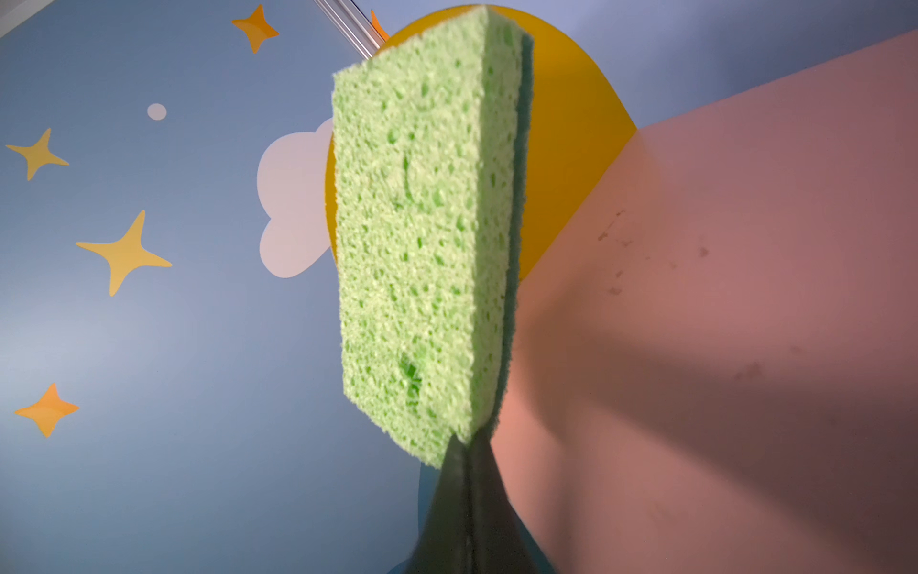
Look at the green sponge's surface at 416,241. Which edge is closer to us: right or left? the right edge
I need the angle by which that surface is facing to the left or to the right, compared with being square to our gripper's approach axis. to the left by 43°
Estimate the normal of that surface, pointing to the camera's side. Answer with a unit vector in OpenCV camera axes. [-0.67, 0.18, -0.72]
